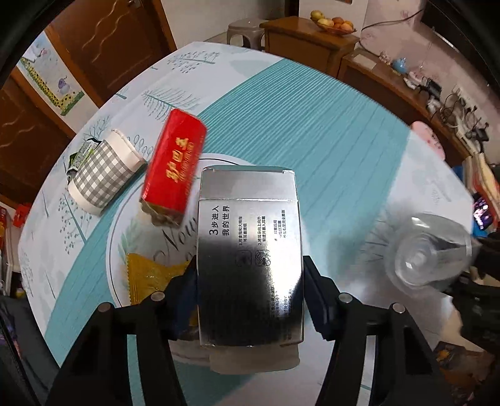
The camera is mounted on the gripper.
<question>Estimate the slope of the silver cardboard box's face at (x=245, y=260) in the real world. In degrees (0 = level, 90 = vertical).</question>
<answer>8 deg</answer>
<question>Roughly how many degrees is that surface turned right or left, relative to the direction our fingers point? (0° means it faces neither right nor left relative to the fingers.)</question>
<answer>3 deg right</answer>
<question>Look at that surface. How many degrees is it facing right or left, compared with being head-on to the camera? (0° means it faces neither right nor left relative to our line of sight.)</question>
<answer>3 deg right</answer>
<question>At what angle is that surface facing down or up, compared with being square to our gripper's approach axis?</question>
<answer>32 deg up</answer>
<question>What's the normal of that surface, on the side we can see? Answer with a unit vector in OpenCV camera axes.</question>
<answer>[0.07, -0.32, -0.94]</answer>
